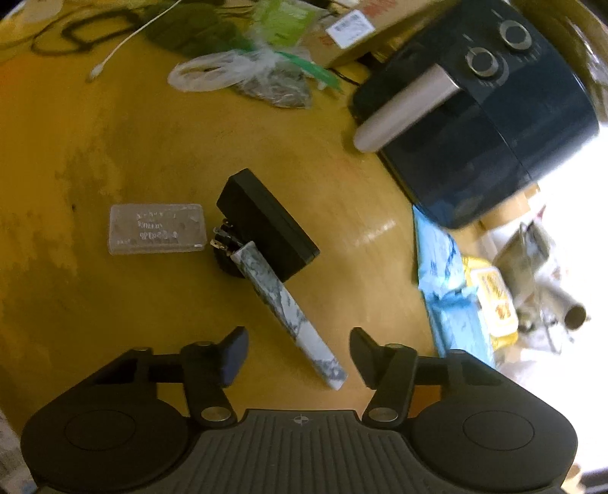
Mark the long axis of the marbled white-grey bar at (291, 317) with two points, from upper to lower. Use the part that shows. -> (242, 246) and (343, 386)
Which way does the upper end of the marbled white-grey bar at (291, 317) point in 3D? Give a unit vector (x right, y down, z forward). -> (-0.53, -0.83, -0.20)
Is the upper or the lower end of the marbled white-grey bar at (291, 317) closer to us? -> Upper.
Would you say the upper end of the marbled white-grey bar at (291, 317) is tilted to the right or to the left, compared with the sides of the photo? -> Left.
